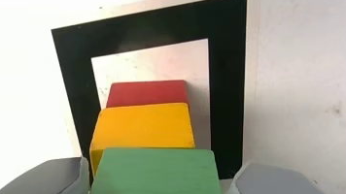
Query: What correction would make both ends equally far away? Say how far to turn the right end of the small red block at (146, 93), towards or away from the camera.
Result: turn it towards the camera by 2°
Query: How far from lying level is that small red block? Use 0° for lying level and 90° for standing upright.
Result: 3°
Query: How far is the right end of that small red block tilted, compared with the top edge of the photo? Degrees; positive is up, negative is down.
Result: 3
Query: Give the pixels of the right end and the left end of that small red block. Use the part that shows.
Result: (188, 91) and (105, 95)
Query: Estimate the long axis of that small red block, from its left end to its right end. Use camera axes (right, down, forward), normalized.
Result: x=0.99, y=-0.03, z=0.10
